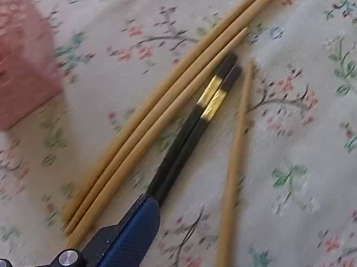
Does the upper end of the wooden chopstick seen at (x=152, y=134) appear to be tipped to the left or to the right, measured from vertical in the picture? right
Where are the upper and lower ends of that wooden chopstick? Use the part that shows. (x=247, y=29) and (x=70, y=246)
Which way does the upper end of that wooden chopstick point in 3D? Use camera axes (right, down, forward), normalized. [0.64, -0.76, 0.04]
